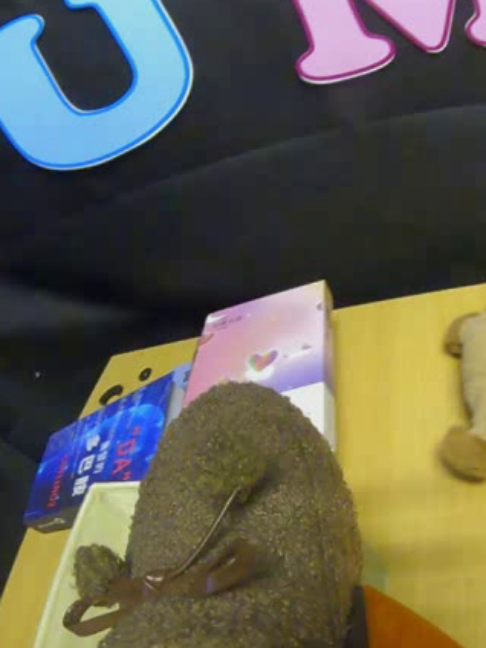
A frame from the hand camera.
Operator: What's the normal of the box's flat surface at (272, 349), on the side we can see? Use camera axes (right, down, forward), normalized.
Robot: x=-0.48, y=-0.71, z=-0.52
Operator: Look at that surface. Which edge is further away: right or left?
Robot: Left
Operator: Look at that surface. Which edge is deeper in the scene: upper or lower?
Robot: Upper
